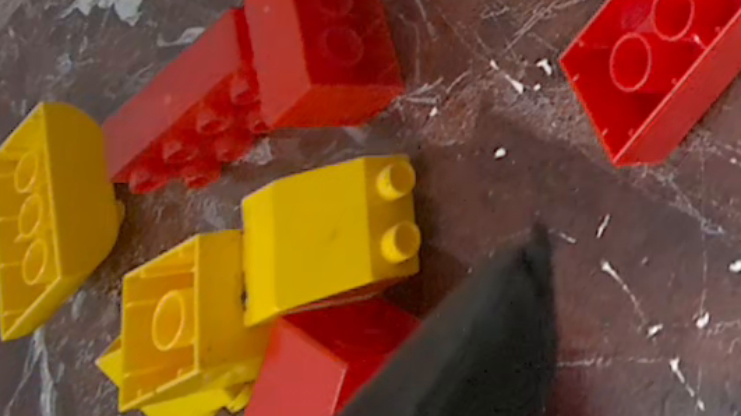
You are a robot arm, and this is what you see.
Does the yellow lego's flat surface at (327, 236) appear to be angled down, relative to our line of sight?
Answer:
no
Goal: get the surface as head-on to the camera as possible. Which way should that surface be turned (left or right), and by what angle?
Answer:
turn it 10° right
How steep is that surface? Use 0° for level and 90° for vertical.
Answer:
45°
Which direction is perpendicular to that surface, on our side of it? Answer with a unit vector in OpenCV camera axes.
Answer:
x=-0.14, y=-0.17, z=-0.98
